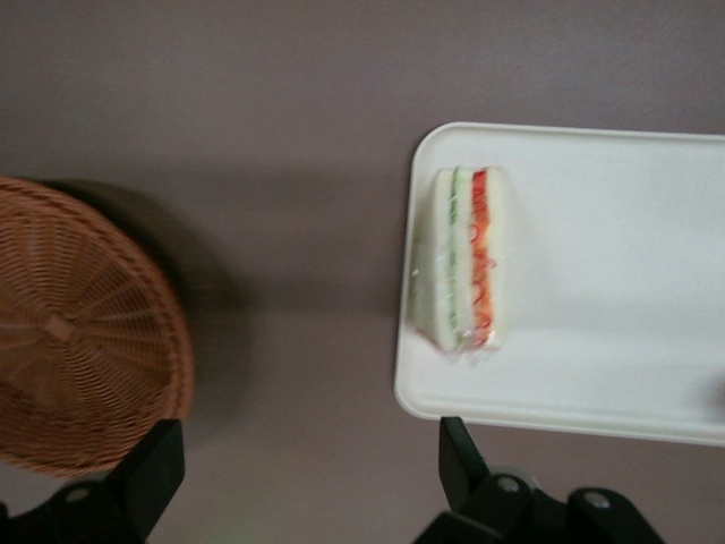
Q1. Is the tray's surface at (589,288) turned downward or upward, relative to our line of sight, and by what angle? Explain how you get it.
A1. Normal (right, down, forward): x=-0.10, y=0.32, z=-0.94
Result: 22° down

